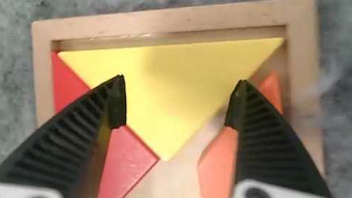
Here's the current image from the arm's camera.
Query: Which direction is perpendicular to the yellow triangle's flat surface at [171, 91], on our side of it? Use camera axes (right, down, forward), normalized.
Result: [-0.24, 0.20, -0.95]
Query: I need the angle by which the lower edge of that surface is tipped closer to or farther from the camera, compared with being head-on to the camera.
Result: 11 deg farther
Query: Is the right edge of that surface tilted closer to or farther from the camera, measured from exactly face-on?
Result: closer
